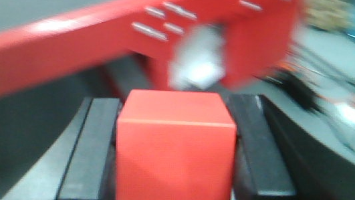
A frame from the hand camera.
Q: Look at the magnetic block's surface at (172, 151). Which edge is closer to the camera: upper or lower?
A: the upper edge
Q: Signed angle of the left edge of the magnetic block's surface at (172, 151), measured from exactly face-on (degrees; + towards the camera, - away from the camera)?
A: 2
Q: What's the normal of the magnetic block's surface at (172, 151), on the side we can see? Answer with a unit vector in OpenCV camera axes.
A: (0.05, 0.37, -0.93)
